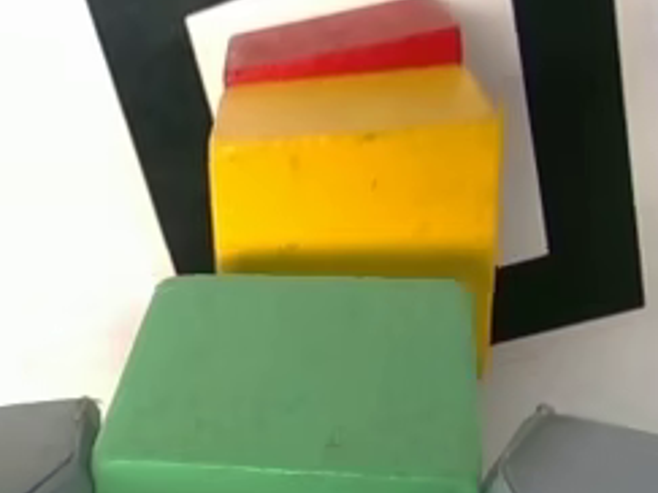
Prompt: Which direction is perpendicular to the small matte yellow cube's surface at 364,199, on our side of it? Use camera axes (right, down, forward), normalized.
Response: [-0.01, 0.20, -0.98]

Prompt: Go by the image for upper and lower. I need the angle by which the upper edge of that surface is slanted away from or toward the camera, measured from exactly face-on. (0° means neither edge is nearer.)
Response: Toward by 9 deg.

